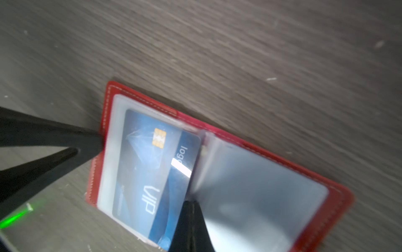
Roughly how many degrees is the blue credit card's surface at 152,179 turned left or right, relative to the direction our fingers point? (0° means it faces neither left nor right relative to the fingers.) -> 16° left
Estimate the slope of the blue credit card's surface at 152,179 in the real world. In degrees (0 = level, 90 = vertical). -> 4°
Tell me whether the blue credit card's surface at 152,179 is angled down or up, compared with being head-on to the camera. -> down
